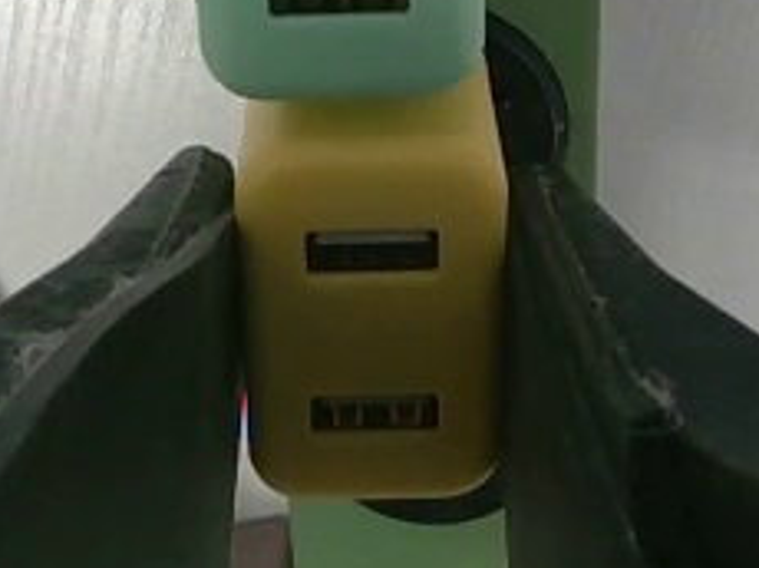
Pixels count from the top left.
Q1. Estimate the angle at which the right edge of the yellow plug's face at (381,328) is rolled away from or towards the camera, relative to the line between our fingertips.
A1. 1 degree away from the camera

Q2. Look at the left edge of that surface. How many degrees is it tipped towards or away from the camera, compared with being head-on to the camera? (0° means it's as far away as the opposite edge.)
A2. 0 degrees

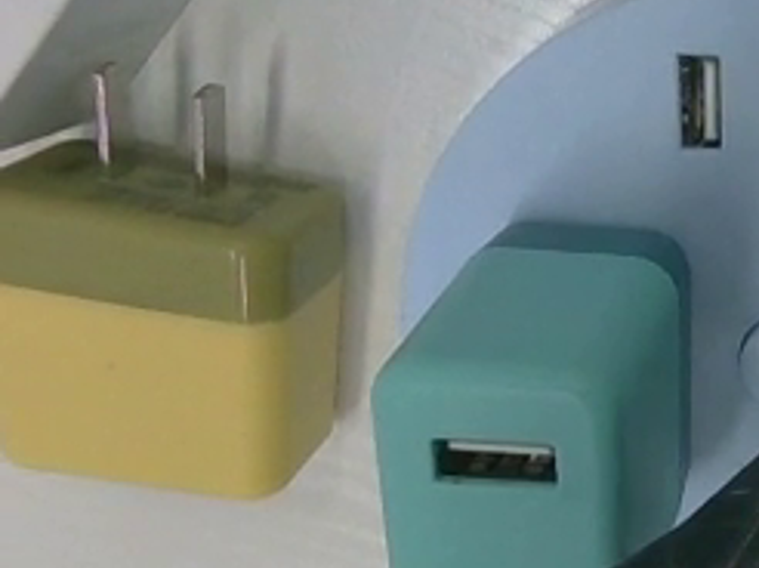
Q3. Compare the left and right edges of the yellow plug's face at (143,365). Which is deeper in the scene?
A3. the left edge

